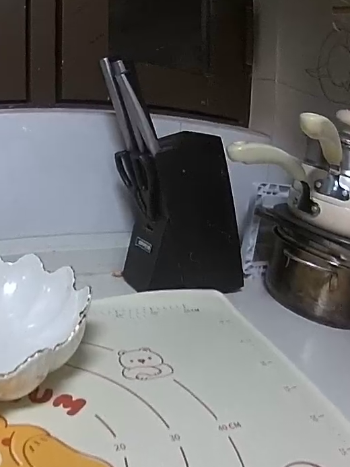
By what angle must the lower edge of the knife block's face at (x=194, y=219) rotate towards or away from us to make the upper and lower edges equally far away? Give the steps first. Normal (right, down, forward): (0.48, 0.29, -0.83)
Result: turn it 18 degrees towards us
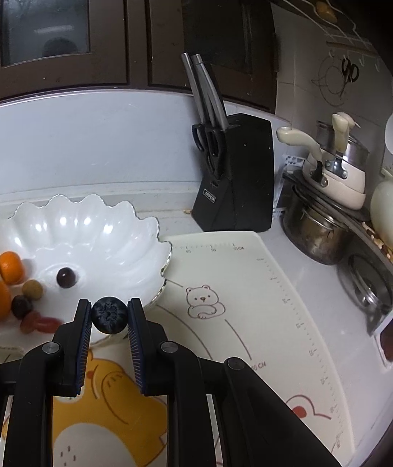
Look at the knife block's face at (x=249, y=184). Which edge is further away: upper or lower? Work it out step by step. Normal (right, down, forward): (0.39, 0.57, -0.72)
Result: lower
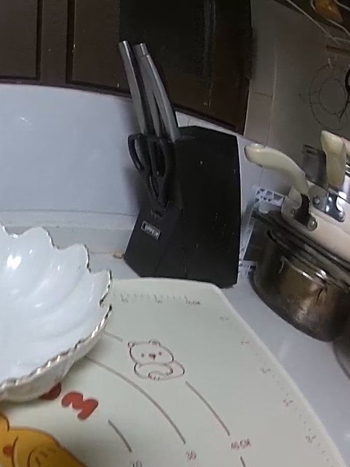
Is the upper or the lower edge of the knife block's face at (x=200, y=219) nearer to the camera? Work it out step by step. Normal (right, down, forward): (0.53, 0.37, -0.76)
Result: upper
